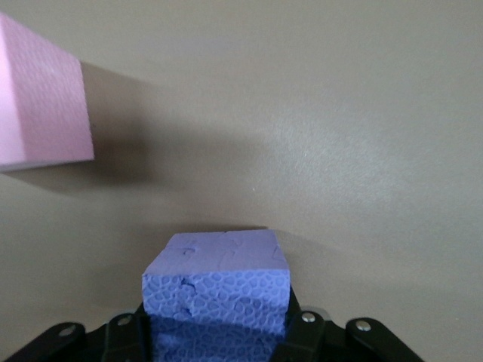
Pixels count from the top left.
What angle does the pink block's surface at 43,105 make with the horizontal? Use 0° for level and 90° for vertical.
90 degrees
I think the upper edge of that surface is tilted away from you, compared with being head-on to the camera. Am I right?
yes
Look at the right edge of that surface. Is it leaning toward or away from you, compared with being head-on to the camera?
away from me
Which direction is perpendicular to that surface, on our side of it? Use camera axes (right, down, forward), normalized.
[1.00, -0.10, 0.01]
